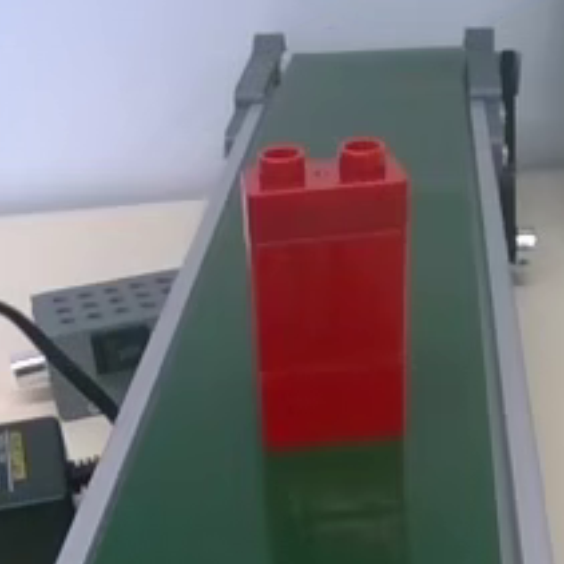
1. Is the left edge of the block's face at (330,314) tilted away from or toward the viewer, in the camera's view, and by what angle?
toward the viewer by 6°
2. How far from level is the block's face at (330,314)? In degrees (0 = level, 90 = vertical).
88°
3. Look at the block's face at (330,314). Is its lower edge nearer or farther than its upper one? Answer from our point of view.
farther
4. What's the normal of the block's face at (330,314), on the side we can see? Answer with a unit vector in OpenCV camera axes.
(0.06, 0.35, -0.93)
